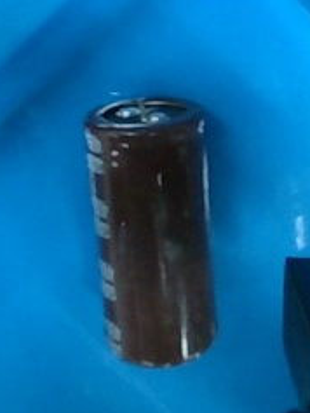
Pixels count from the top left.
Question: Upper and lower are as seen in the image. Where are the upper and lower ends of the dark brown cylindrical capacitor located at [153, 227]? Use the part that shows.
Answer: [147, 99] and [160, 366]

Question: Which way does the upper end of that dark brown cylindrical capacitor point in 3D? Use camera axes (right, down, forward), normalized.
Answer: x=-0.05, y=-0.92, z=-0.39

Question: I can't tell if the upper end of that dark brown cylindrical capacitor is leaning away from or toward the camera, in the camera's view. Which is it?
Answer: Toward.

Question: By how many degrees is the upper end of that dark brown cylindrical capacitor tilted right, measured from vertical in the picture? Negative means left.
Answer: -3

